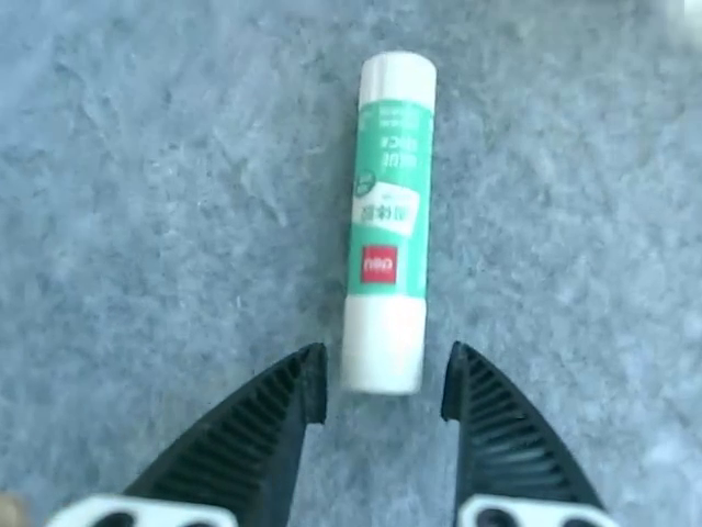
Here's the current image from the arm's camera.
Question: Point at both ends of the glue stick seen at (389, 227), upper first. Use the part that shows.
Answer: (396, 51) and (384, 393)

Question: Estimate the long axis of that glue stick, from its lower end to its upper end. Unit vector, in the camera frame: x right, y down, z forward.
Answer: (0.04, -0.99, 0.11)

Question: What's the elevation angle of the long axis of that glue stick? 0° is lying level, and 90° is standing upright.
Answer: 1 degree

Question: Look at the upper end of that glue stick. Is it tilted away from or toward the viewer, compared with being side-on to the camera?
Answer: away from the viewer

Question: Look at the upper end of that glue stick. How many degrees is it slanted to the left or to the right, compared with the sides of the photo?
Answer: 2 degrees to the right

